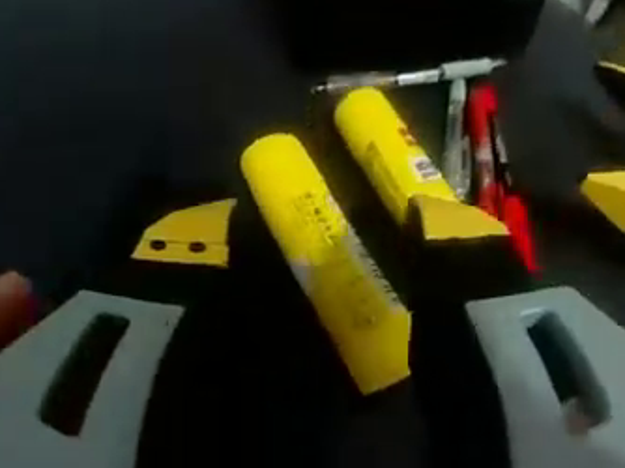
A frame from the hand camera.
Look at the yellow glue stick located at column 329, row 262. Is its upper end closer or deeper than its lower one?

Deeper.

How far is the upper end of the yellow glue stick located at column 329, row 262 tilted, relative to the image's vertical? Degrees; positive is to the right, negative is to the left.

-30

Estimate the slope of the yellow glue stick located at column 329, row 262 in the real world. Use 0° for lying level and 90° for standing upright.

0 degrees.

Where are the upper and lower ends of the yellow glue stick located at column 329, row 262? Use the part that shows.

column 262, row 138 and column 403, row 378

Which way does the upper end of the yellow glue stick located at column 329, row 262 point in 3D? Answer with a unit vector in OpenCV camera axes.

(-0.44, -0.83, 0.34)

